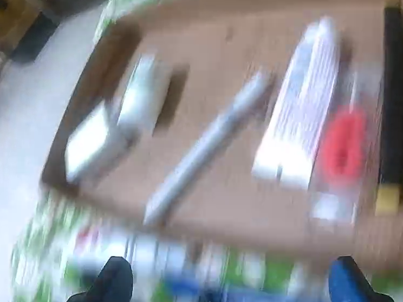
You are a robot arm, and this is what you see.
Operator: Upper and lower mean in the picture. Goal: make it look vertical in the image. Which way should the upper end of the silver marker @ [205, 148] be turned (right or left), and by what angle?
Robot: turn it left by 40°
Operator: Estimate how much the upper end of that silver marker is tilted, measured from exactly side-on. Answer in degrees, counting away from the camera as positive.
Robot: -1
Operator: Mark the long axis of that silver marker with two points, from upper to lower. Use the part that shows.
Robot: [267, 74] and [144, 223]
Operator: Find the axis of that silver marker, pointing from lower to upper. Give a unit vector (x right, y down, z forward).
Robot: [0.64, -0.77, -0.04]
